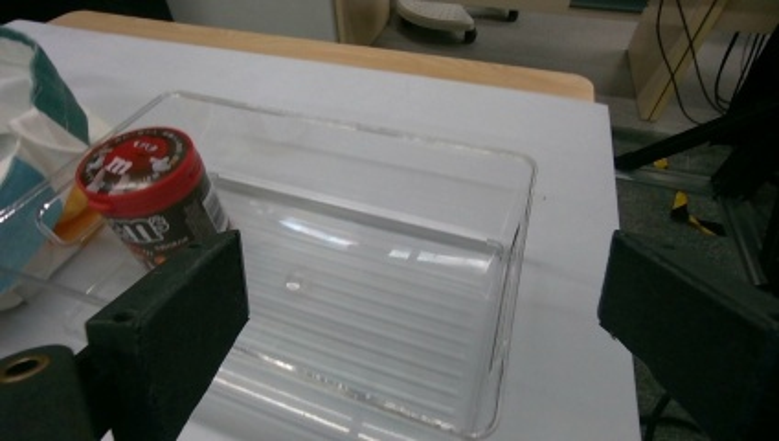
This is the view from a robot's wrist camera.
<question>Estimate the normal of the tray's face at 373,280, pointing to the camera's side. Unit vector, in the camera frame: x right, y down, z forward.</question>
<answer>[-0.01, -0.67, -0.74]</answer>
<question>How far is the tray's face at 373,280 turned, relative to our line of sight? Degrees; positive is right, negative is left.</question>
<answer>-3</answer>
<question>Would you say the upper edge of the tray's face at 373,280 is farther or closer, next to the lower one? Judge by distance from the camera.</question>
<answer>farther</answer>
